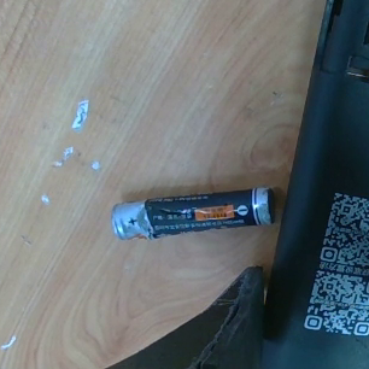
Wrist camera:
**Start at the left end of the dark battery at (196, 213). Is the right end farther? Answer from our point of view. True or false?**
False

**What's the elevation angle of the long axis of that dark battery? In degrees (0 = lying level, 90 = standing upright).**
1 degree

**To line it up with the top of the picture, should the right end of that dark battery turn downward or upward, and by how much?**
Turn it downward by 7 degrees

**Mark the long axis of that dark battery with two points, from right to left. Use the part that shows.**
(274, 204) and (113, 223)

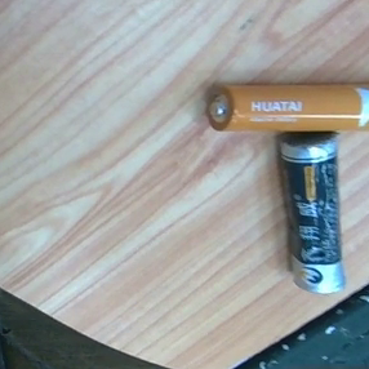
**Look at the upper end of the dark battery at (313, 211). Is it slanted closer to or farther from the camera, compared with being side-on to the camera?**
Closer to the camera

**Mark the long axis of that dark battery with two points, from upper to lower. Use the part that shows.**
(309, 132) and (317, 292)

